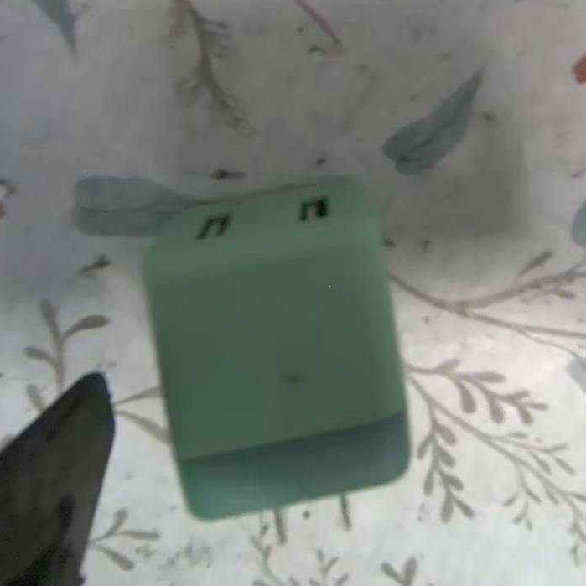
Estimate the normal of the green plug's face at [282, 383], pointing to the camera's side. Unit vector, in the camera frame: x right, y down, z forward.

x=-0.06, y=0.40, z=-0.91

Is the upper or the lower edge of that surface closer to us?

Upper

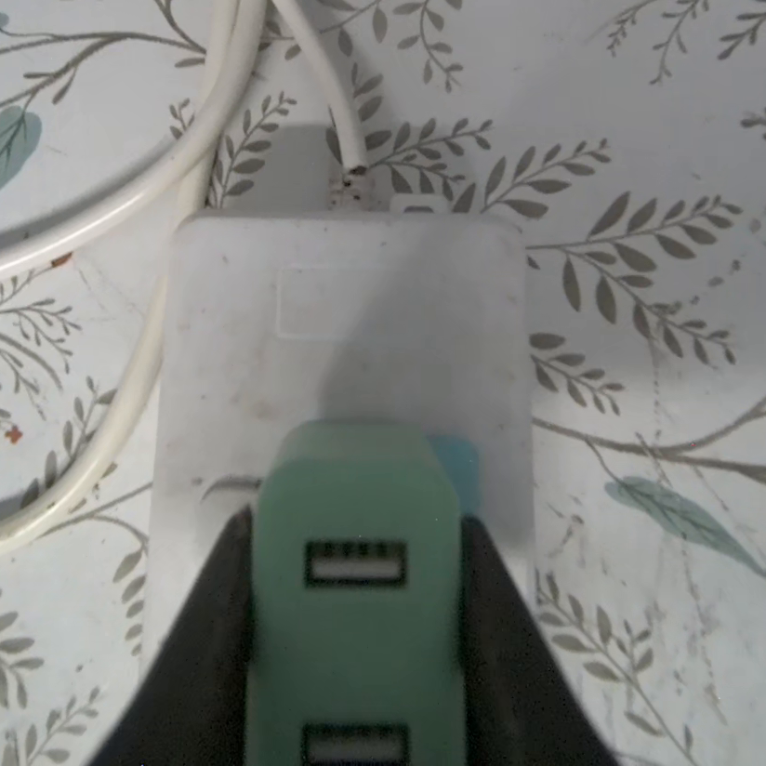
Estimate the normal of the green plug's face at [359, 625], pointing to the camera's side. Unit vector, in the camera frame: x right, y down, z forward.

x=0.07, y=0.14, z=-0.99

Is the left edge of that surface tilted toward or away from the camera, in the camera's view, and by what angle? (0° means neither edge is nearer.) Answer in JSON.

{"direction": "toward", "degrees": 2}

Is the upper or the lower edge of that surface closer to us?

Upper

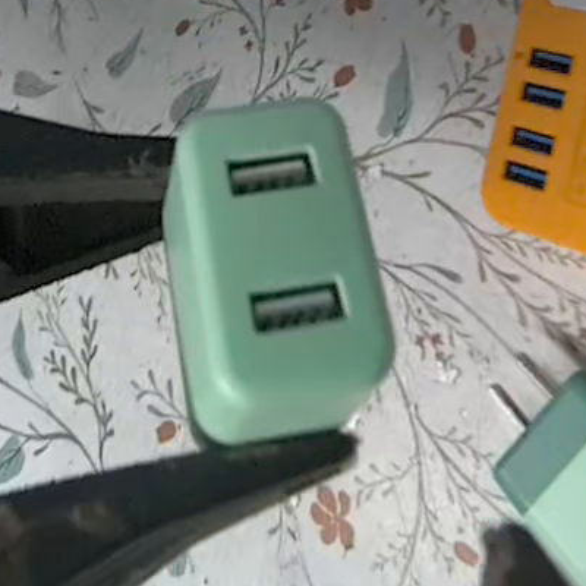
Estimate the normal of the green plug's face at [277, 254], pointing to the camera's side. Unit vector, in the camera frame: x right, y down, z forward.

x=0.15, y=-0.26, z=-0.96

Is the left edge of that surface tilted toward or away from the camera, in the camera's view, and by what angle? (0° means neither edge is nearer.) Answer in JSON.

{"direction": "toward", "degrees": 8}

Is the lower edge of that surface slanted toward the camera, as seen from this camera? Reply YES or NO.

YES

